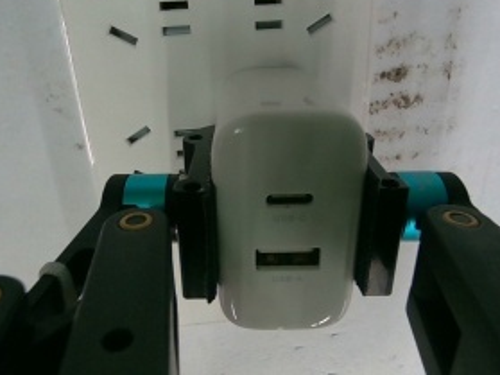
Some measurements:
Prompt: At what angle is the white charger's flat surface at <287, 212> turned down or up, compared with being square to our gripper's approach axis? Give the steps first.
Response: Normal (right, down, forward): [0.08, 0.38, -0.92]
Fingers: [-0.04, -0.38, 0.93]
Result: 0 degrees

